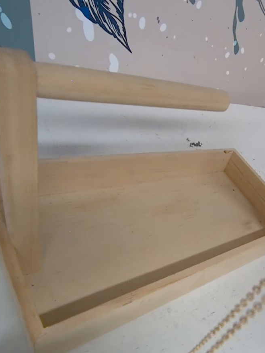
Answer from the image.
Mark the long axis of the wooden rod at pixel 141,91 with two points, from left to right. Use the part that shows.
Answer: 35,78 and 229,103
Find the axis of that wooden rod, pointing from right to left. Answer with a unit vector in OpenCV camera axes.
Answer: x=-0.87, y=0.12, z=-0.49
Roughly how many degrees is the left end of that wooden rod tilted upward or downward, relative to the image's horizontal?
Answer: 7° up
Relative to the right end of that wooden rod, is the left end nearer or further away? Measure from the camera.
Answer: Nearer
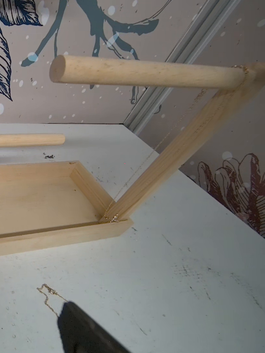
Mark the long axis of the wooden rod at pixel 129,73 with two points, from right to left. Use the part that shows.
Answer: 243,80 and 50,68
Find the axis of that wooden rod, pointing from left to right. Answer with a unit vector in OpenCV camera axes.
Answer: x=0.60, y=-0.05, z=0.80
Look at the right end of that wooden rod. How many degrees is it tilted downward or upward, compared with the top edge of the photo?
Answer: 4° down
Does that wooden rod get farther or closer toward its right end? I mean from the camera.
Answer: Farther
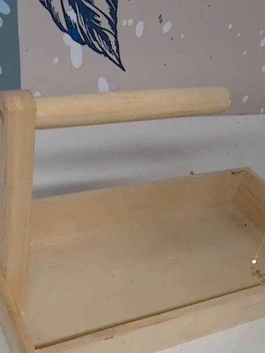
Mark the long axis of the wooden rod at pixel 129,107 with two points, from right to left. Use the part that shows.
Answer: 230,99 and 34,115
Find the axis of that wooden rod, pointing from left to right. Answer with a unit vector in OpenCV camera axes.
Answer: x=0.85, y=-0.09, z=0.52
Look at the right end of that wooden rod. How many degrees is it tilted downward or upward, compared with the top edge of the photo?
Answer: 5° up
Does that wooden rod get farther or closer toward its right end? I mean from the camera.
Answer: Farther
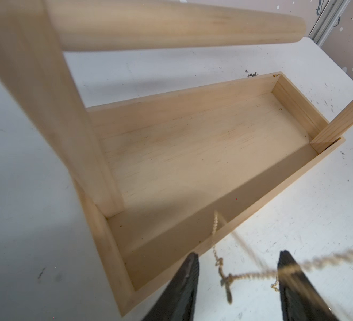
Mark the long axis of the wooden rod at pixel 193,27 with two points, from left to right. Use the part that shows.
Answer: 54,29 and 306,26
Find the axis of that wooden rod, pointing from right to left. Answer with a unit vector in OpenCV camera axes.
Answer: x=-0.88, y=0.39, z=-0.28
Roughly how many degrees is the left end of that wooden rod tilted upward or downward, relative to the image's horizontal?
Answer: 1° down
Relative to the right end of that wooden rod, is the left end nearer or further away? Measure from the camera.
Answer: Nearer
